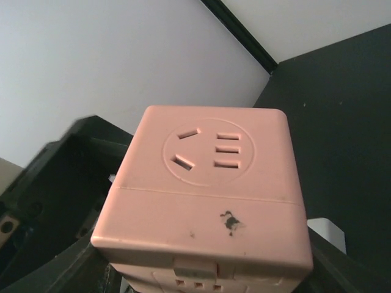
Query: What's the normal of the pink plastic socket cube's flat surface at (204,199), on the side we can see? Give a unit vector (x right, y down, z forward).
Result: [-0.04, -0.64, -0.76]
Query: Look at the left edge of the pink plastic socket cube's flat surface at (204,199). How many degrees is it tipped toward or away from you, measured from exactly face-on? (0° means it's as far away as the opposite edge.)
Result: away by 1°
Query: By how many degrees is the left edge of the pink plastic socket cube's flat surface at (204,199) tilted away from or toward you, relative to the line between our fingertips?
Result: away by 2°
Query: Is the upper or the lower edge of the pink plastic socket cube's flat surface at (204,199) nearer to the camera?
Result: lower
